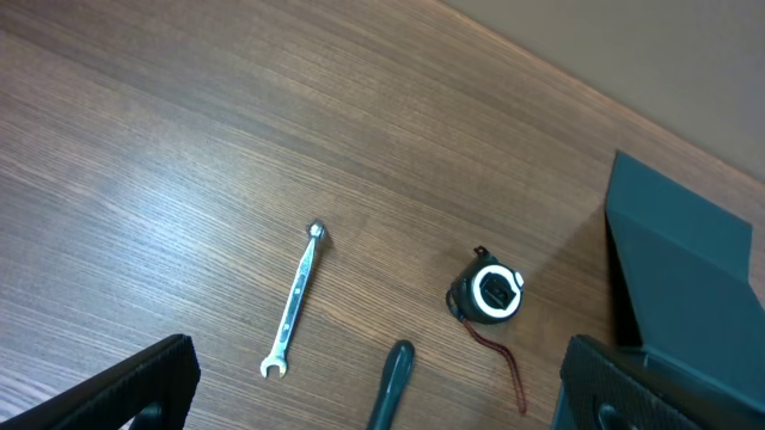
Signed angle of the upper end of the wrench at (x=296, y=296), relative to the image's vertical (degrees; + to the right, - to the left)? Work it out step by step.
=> Ends: upper (x=320, y=220); lower (x=269, y=379)
Result: 18
